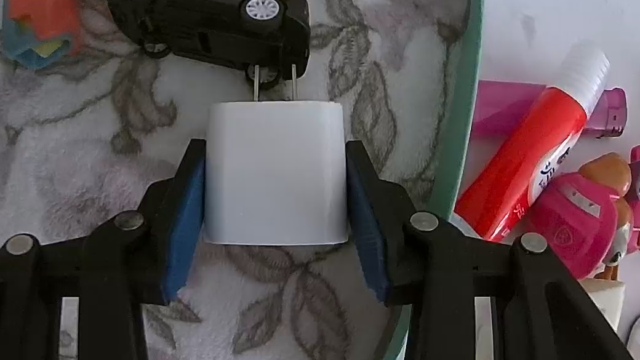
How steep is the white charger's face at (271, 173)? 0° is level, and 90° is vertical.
2 degrees
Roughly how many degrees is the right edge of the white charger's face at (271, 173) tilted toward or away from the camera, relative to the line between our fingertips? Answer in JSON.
{"direction": "toward", "degrees": 3}
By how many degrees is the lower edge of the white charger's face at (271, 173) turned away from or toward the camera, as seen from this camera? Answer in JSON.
{"direction": "toward", "degrees": 1}
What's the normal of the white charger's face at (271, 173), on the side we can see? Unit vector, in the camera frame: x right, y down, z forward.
[0.07, -0.01, -1.00]
